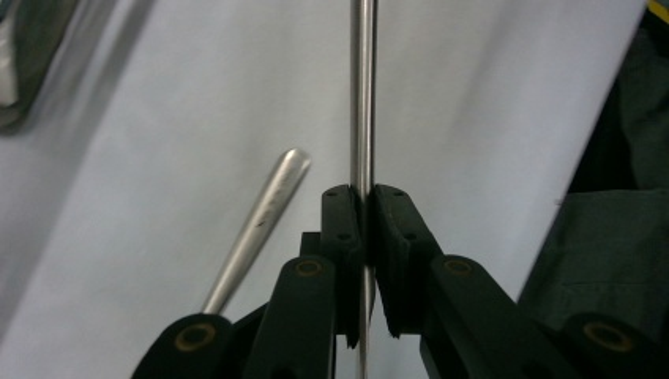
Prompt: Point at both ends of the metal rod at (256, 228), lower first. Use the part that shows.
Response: (208, 314) and (300, 150)

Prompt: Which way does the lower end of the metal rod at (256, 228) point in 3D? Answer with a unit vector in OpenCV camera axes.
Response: (-0.48, 0.87, -0.03)

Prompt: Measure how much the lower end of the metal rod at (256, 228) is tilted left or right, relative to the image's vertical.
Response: 29° left

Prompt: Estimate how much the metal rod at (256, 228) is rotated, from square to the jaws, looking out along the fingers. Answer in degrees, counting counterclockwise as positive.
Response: -30

